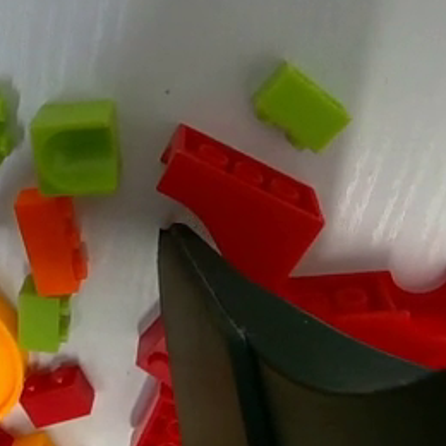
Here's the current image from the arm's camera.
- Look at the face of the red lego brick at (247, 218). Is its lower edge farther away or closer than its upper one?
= Farther away.
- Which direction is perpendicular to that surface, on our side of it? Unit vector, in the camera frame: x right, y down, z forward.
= x=-0.02, y=0.50, z=-0.86
